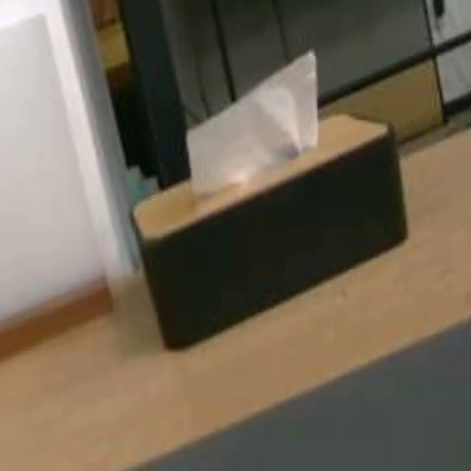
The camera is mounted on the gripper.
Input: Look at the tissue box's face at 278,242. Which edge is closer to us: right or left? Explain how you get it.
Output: Normal (right, down, forward): x=0.27, y=0.19, z=-0.94
Result: the left edge
